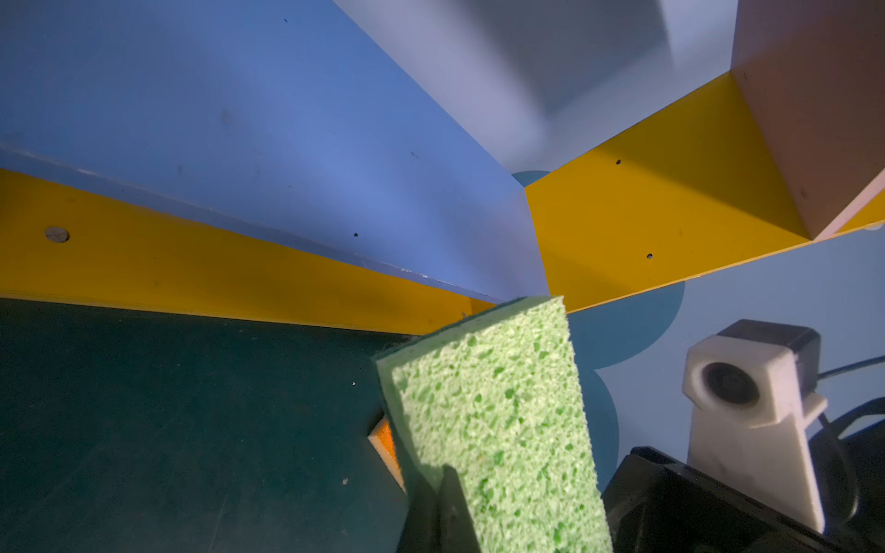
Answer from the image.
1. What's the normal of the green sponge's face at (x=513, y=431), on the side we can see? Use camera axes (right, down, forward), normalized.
(0.48, -0.11, -0.87)
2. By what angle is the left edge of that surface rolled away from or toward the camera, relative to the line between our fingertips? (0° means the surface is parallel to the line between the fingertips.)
toward by 27 degrees
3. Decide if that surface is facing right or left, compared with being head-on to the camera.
right
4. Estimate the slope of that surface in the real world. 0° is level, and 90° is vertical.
28 degrees
